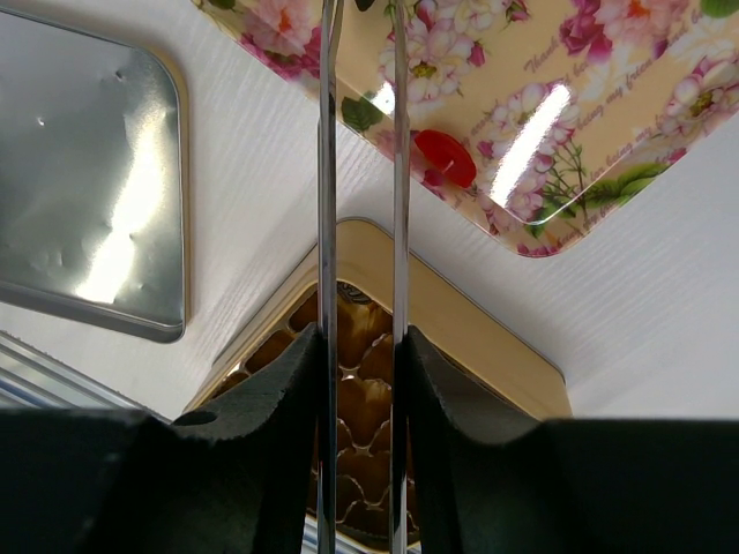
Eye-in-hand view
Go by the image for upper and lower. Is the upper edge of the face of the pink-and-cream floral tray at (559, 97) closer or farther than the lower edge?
closer

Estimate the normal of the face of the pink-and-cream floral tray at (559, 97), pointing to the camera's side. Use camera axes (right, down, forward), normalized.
(-0.15, 0.55, -0.82)

